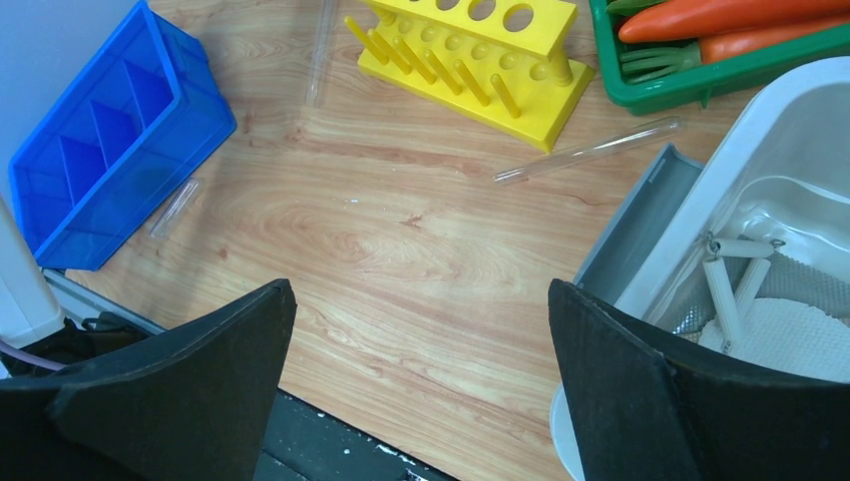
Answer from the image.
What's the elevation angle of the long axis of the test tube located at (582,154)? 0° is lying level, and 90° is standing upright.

1 deg

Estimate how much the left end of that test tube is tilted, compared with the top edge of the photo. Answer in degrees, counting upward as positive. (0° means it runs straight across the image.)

-17

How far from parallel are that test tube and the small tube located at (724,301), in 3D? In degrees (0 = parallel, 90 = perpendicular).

87 deg

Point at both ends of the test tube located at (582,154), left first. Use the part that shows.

(495,181) and (683,122)

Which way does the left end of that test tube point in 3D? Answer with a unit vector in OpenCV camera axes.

[-0.89, 0.24, 0.38]

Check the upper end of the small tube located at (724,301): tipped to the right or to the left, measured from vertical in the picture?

To the left

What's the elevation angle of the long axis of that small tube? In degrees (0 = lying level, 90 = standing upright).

32 deg

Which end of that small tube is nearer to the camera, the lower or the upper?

The upper end

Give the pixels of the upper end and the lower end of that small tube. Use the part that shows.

(712,259) and (735,345)

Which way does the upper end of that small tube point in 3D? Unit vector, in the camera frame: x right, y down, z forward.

[-0.40, -0.88, -0.25]

